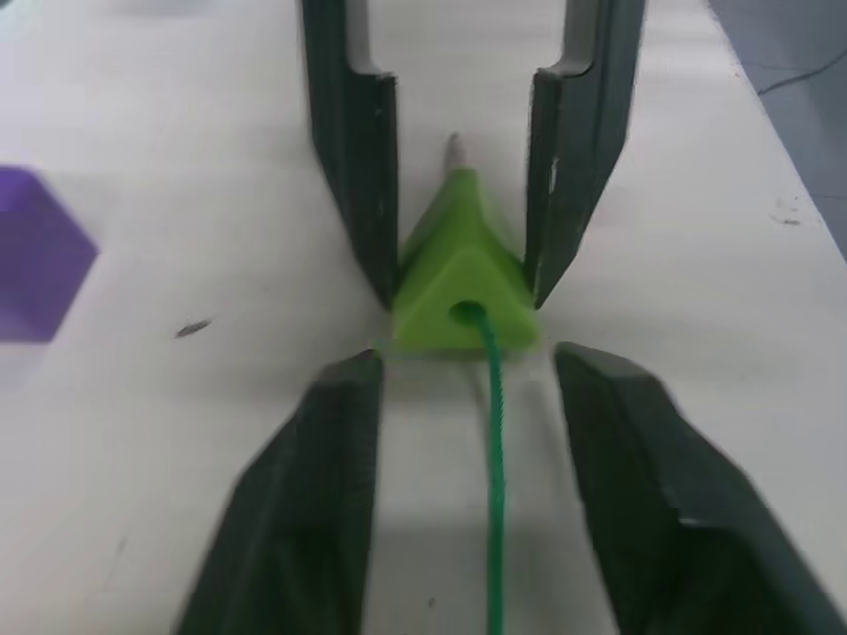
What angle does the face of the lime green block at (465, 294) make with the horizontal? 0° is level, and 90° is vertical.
71°
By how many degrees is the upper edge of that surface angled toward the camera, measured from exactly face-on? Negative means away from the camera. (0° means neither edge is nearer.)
37
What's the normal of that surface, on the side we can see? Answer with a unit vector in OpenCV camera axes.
[0.00, 0.63, -0.77]
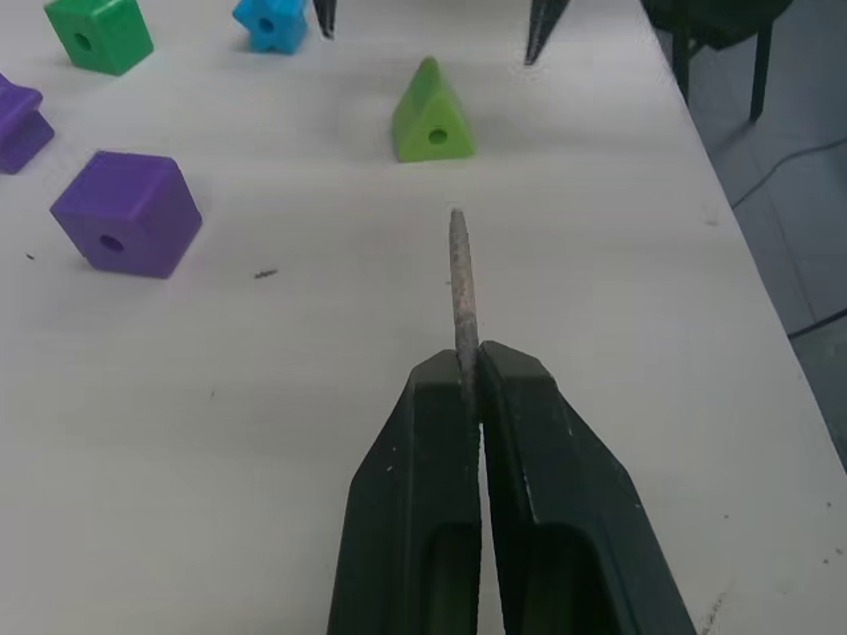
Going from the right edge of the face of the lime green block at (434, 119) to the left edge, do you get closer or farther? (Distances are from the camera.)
closer
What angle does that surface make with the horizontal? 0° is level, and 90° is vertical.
84°
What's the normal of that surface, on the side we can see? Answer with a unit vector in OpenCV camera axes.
[0.14, 0.72, -0.68]
